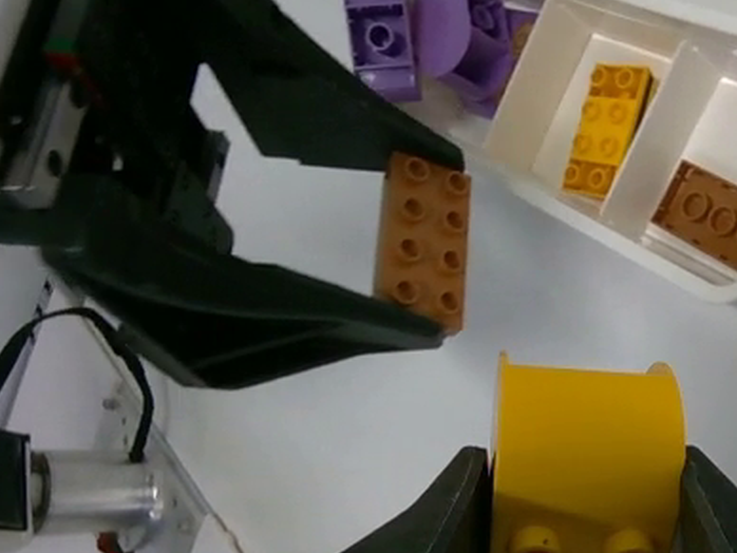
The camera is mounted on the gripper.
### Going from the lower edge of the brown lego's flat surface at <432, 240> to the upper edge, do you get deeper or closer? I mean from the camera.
deeper

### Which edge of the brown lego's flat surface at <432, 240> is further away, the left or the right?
right

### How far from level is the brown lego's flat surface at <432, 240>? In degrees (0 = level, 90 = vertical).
67 deg

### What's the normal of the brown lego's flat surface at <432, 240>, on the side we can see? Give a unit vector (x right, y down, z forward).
(0.27, -0.34, -0.90)

